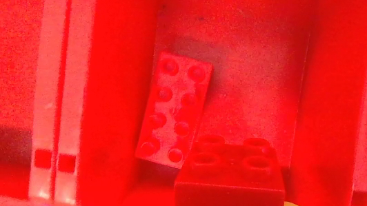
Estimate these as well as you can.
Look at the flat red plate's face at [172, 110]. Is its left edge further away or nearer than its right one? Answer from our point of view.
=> further away
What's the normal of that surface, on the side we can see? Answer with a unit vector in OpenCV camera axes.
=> x=-0.12, y=-0.01, z=-0.99
